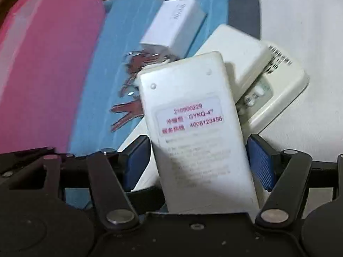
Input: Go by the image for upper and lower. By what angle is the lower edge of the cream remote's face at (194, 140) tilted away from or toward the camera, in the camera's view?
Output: Away from the camera by 3°
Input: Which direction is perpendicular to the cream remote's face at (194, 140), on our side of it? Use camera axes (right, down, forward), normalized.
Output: [-0.20, 0.00, -0.98]
